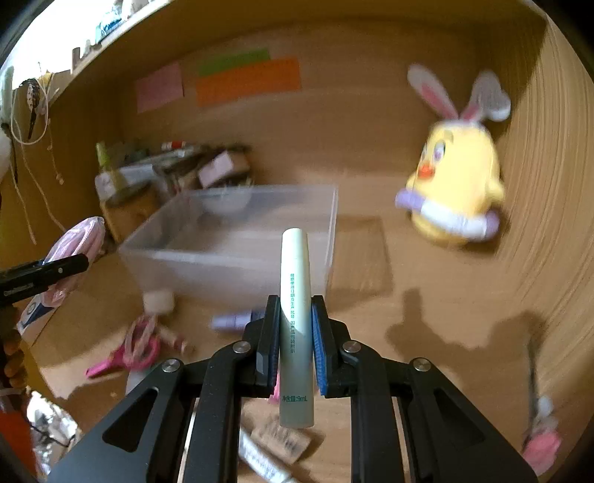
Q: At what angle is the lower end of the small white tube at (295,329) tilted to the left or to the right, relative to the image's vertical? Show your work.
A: Ends: lower (297,428); upper (293,228)
Result: right by 1°
